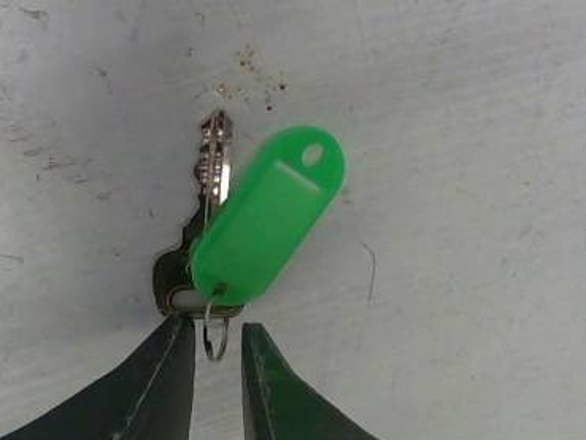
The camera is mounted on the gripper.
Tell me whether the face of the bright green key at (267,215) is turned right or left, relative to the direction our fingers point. Right.
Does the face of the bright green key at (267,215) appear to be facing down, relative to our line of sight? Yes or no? Yes.
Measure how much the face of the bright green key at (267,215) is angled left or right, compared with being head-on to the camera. Right by 17 deg.
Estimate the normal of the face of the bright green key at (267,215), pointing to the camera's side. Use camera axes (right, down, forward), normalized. (0.31, 0.37, -0.87)
